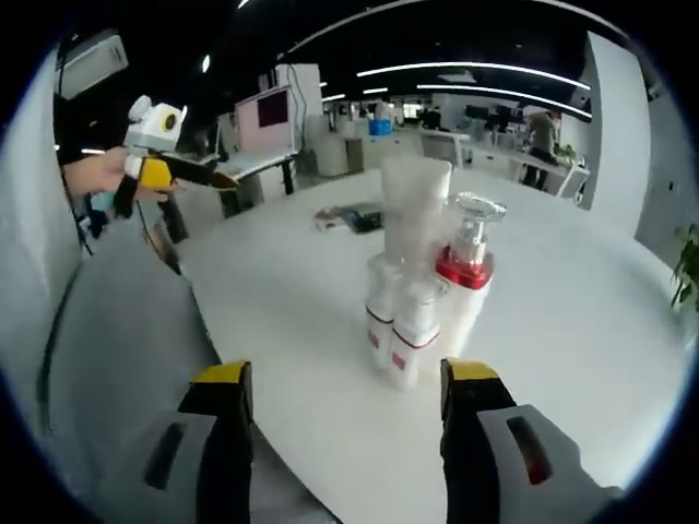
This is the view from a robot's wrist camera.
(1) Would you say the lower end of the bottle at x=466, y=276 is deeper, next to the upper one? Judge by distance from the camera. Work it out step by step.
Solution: Ends: lower x=449, y=357; upper x=473, y=193
Axis, upper to lower (right, down, forward): x=0.05, y=0.94, z=0.34
Result: yes
